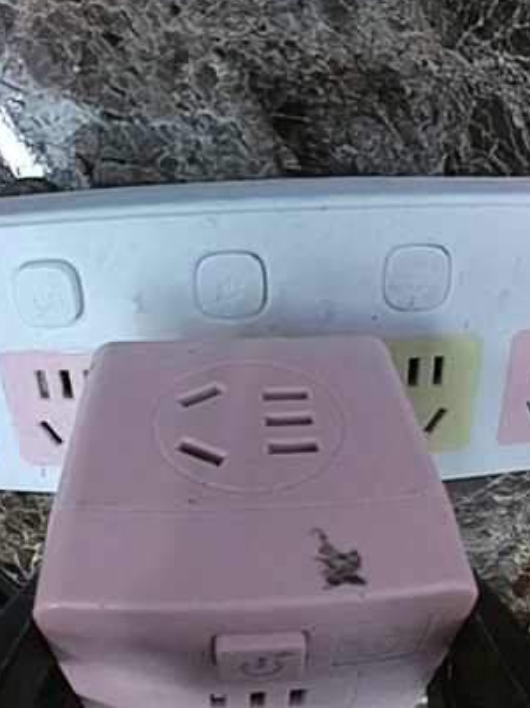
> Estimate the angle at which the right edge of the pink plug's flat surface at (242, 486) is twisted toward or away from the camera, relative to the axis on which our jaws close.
0°.
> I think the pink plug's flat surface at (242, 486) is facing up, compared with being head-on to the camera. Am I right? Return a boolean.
True
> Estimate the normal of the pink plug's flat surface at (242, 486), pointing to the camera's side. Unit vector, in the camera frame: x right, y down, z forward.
(0.01, -0.80, -0.59)
